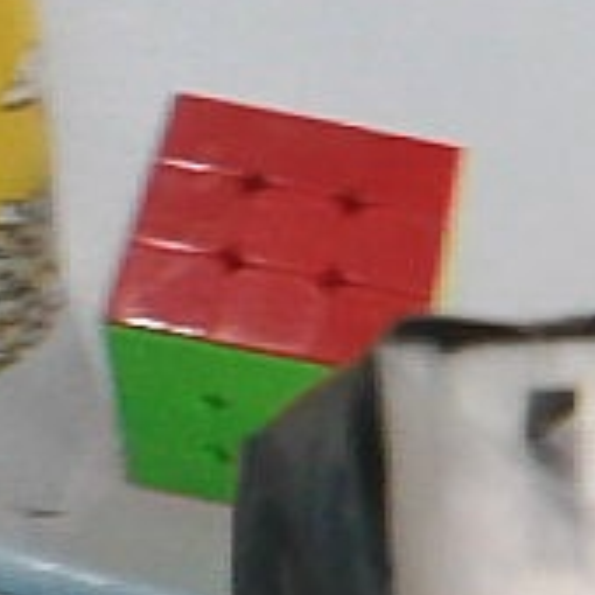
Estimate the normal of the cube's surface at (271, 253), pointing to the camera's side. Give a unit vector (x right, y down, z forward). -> x=0.01, y=-0.59, z=-0.80
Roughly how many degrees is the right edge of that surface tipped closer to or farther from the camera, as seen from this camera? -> 0°
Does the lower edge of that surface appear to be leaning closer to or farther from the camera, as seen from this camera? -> closer to the camera
